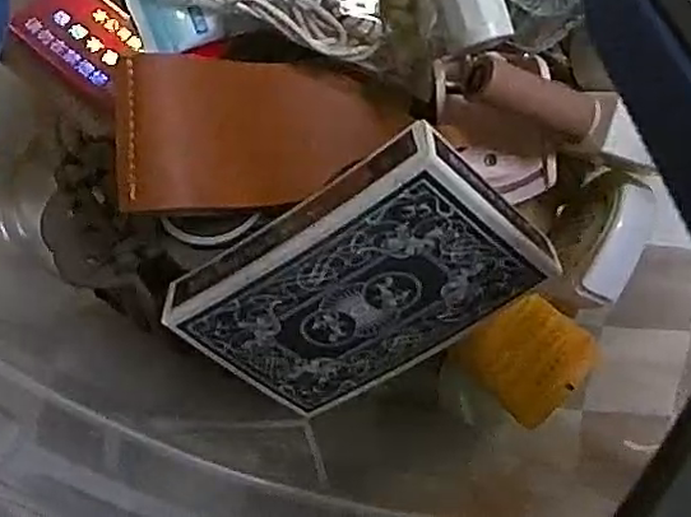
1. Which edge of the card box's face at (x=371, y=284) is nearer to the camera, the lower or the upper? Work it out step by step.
Normal (right, down, forward): x=0.02, y=0.62, z=-0.79
Result: the upper edge
